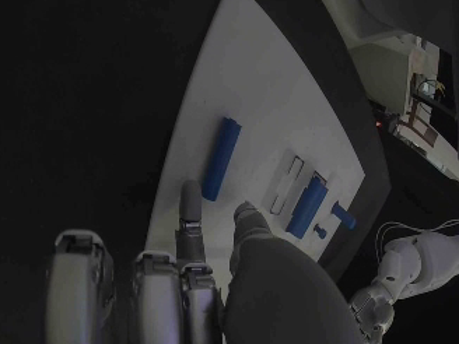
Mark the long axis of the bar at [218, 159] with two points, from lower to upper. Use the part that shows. [206, 199] and [232, 119]
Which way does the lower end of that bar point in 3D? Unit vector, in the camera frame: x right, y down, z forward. x=-0.39, y=0.90, z=0.19
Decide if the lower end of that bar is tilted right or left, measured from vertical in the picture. left
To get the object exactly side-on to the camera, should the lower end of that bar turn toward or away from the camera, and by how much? turn it toward the camera by 10 degrees
